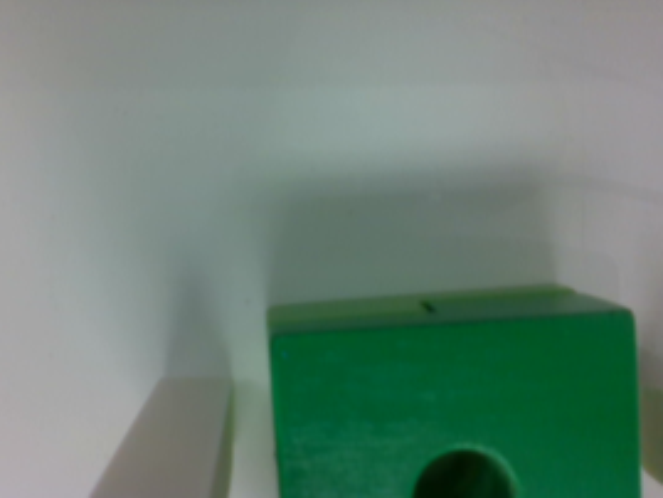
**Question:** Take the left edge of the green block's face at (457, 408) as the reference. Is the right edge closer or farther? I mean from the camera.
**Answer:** farther

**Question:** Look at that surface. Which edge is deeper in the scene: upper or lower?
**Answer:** lower

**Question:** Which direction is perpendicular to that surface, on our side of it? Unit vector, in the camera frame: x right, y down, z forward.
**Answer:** [0.11, 0.10, -0.99]

